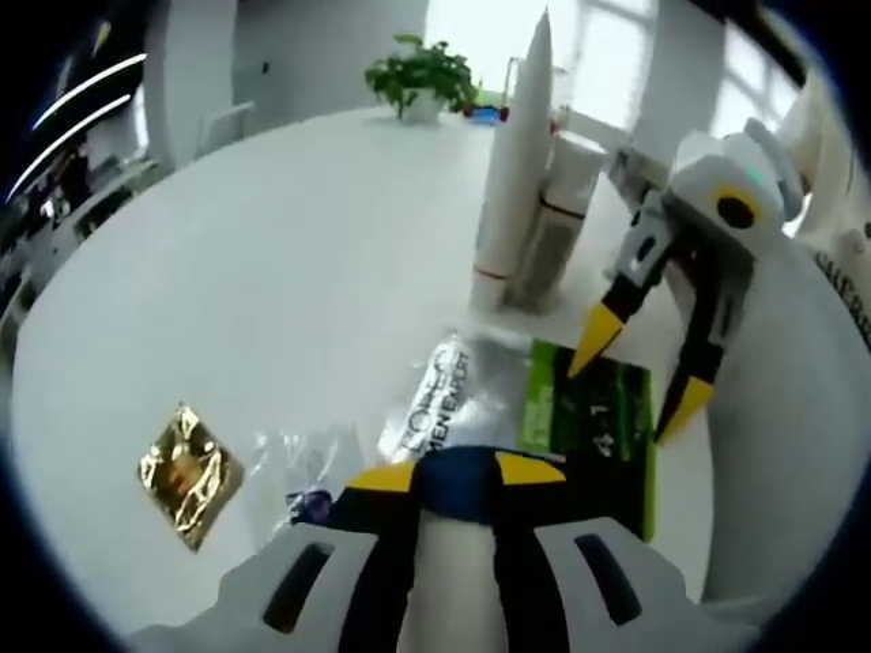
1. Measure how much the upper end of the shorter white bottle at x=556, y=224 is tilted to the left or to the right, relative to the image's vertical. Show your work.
Ends: upper x=582, y=138; lower x=525, y=309
Result: Right by 18°
